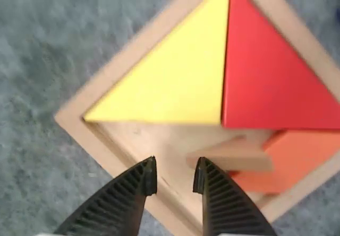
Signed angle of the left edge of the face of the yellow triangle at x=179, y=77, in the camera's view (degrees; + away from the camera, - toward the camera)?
2
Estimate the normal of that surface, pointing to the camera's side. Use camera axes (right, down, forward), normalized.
(-0.07, 0.13, -0.99)
